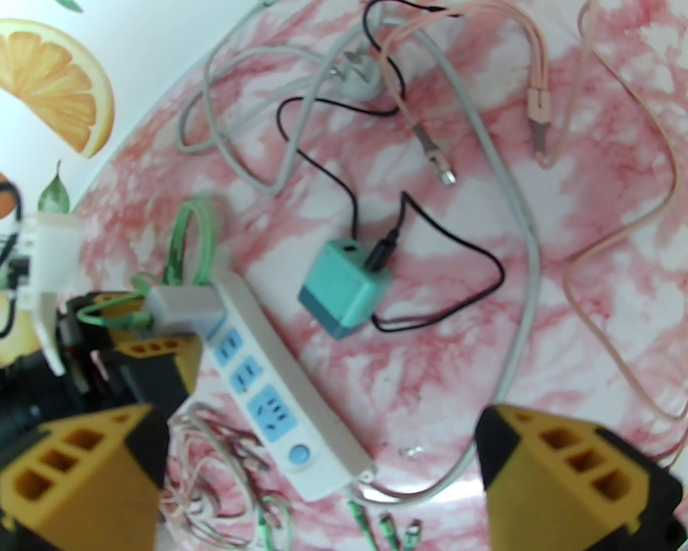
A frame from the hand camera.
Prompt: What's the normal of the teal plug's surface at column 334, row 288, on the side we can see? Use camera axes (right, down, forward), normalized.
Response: (-0.57, 0.04, -0.82)

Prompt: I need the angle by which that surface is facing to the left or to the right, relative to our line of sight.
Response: left by 37 degrees

